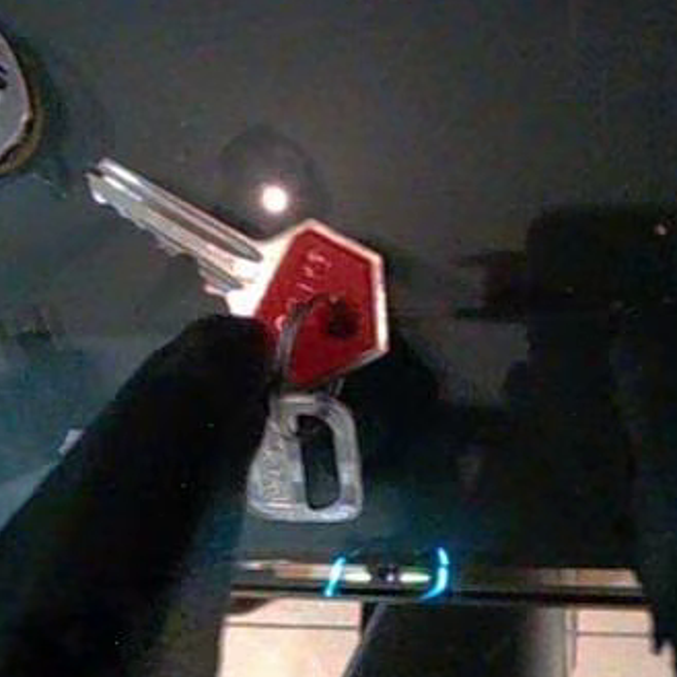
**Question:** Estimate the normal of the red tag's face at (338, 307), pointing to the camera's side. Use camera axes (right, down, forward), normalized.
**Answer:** x=-0.11, y=-0.20, z=-0.97

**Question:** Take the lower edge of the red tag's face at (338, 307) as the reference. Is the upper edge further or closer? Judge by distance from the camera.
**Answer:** further

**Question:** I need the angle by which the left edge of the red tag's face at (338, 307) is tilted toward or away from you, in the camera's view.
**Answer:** 6 degrees away from me

